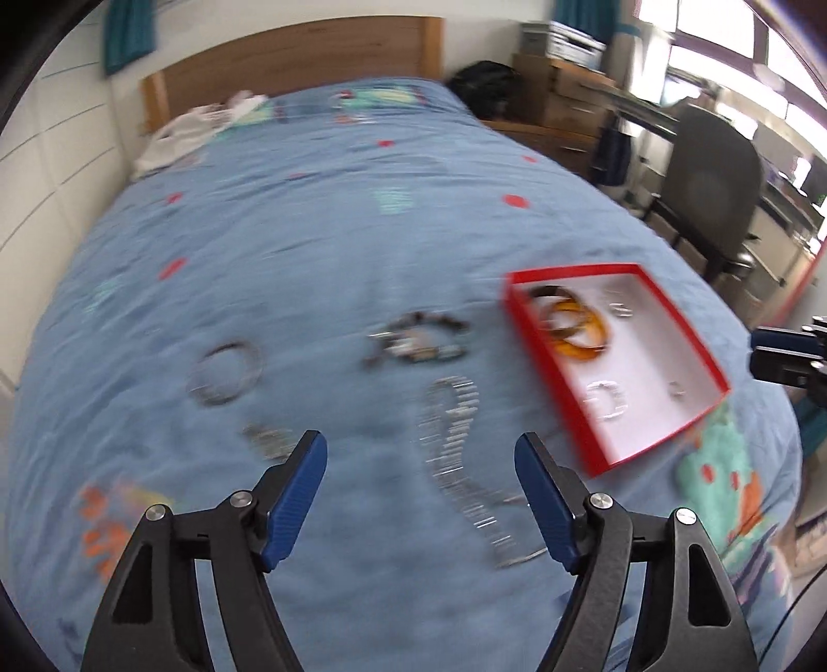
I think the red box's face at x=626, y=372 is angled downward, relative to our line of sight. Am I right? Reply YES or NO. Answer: NO
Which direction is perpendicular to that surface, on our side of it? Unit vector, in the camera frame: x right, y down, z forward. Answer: x=0.00, y=-0.62, z=-0.78
